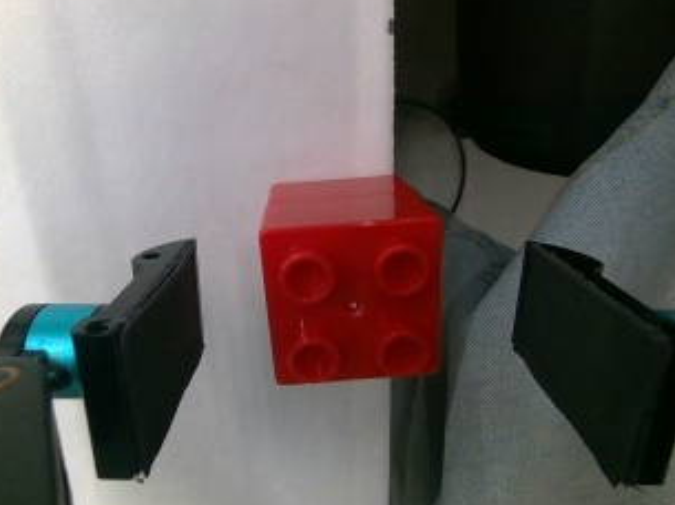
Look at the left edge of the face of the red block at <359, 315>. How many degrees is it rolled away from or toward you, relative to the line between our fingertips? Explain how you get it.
Normal (right, down, forward): (0.04, 0.25, -0.97)
Line between the fingertips: (1.00, 0.00, 0.05)
Result: away by 1 degree
